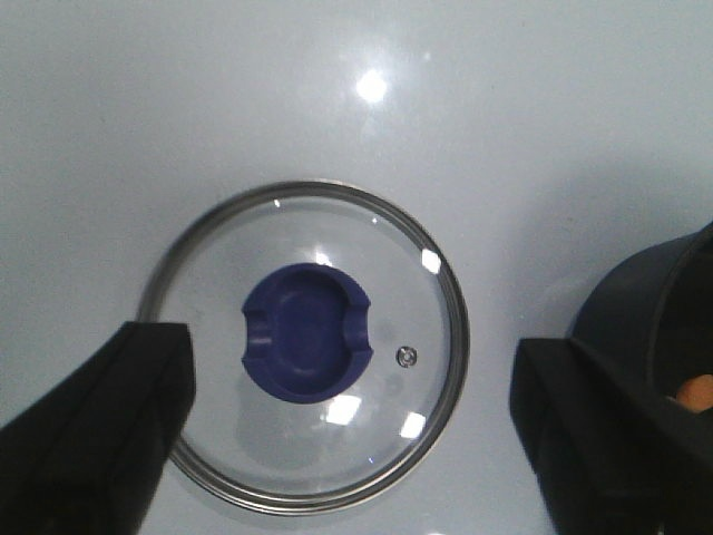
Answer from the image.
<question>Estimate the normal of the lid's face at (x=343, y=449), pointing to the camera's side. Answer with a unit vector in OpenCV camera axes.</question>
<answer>(0.08, -0.17, -0.98)</answer>
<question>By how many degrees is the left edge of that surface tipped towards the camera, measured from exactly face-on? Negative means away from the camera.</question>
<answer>4</answer>
